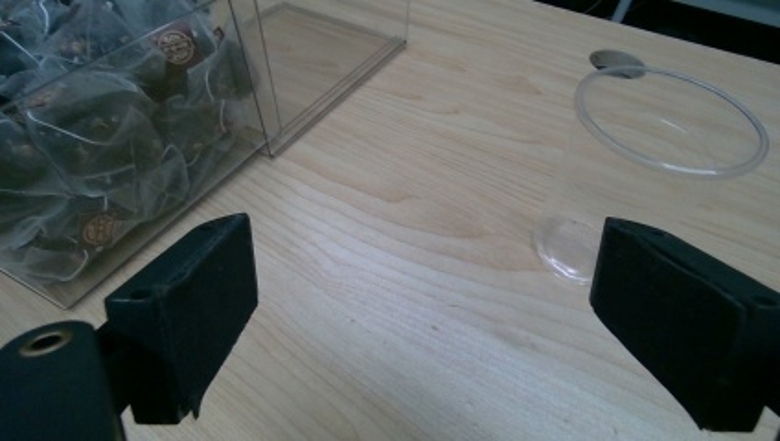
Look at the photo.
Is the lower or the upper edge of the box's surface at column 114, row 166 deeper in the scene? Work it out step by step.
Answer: Normal (right, down, forward): [0.84, 0.40, -0.38]
Result: lower
